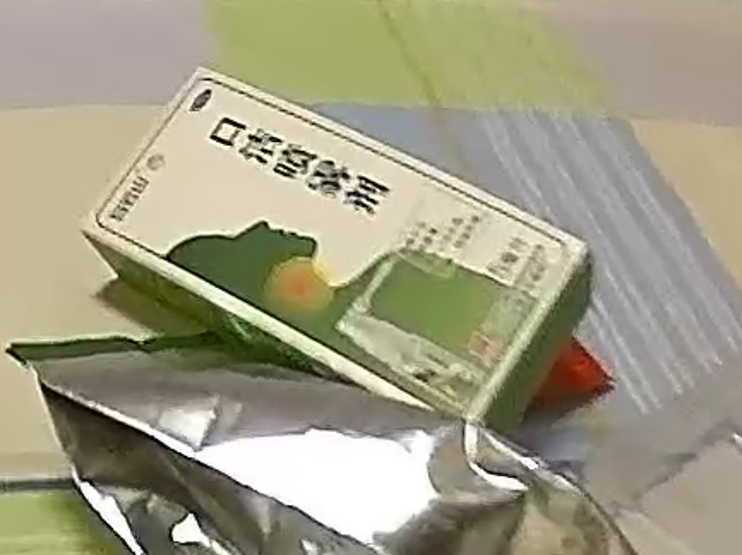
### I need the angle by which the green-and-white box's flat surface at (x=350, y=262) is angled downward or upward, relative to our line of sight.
Up by 28 deg

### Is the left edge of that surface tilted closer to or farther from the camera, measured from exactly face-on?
Farther

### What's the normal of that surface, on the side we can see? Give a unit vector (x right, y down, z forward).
[-0.18, -0.45, -0.88]

